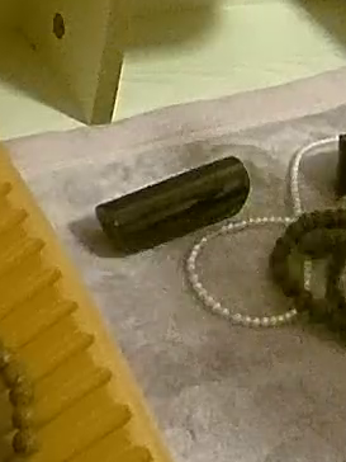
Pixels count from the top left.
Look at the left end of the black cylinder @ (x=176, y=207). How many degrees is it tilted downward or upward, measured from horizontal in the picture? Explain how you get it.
Ends: left (x=100, y=236); right (x=251, y=177)
Result: Down by 21°

